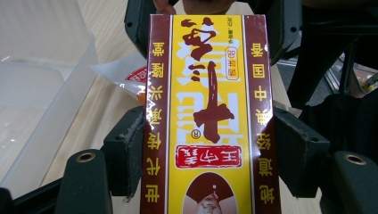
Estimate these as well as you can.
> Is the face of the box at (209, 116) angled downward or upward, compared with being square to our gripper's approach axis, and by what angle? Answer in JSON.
{"direction": "up", "degrees": 30}
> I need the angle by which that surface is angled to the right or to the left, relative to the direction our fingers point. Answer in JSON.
{"direction": "none", "degrees": 0}
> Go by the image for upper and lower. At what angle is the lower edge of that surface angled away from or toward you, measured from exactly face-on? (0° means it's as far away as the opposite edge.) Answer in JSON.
{"direction": "toward", "degrees": 10}
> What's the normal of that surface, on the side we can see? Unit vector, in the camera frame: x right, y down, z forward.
x=-0.01, y=-0.22, z=-0.98
